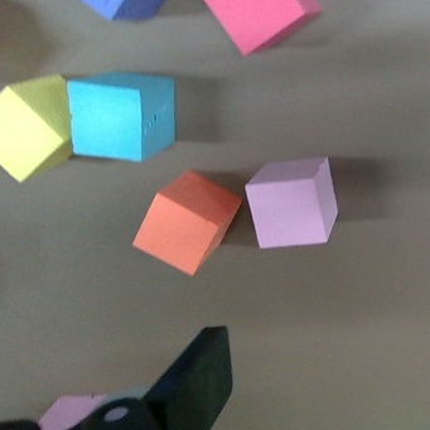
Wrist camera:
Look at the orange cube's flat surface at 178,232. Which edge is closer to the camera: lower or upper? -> upper
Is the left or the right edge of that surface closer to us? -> right
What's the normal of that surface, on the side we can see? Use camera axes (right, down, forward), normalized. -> (-0.38, 0.40, -0.83)
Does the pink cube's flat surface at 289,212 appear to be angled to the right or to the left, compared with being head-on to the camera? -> left
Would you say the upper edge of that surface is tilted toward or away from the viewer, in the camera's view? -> toward
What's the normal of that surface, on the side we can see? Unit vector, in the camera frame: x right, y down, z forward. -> (-0.38, 0.41, -0.83)
